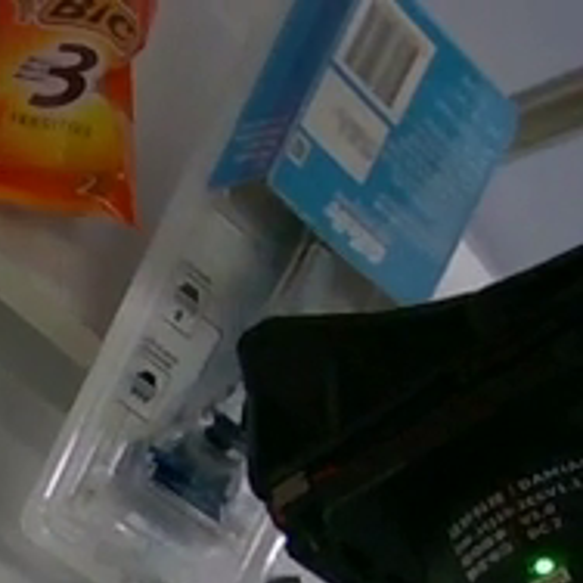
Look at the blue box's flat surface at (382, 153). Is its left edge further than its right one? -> no
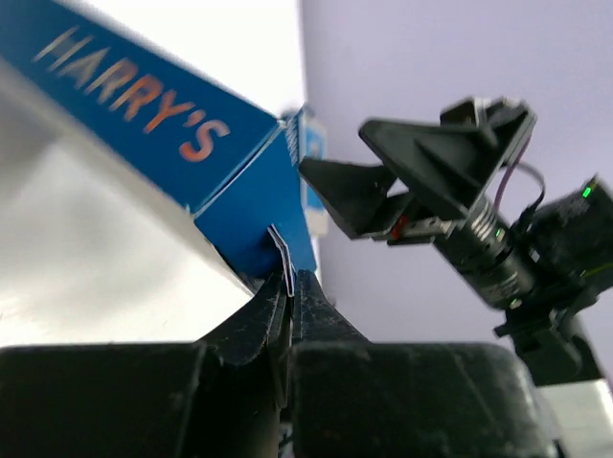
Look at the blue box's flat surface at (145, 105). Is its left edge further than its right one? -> yes
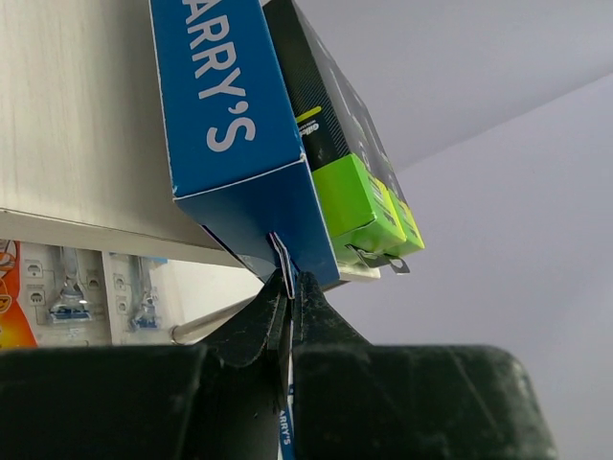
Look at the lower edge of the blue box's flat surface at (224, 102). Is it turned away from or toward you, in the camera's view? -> toward
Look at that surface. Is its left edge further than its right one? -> yes
